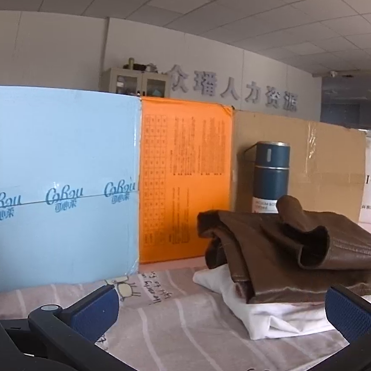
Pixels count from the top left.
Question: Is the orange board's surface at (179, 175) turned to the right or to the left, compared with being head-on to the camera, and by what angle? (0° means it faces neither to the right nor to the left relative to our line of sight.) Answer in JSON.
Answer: {"direction": "right", "degrees": 23}

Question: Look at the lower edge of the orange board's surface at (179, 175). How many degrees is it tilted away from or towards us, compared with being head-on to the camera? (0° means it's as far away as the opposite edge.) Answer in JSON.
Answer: {"direction": "away", "degrees": 5}

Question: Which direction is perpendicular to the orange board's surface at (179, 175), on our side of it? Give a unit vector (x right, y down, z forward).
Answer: x=0.40, y=0.11, z=-0.91

